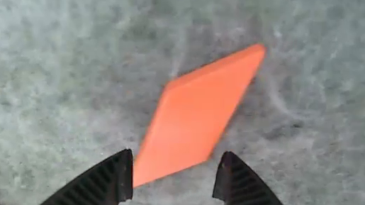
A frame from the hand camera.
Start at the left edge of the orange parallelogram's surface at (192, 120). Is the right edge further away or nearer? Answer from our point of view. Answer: further away
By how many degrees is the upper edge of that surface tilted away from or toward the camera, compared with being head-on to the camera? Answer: 33 degrees toward
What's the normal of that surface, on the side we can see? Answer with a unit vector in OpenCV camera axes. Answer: [0.11, 0.50, -0.86]
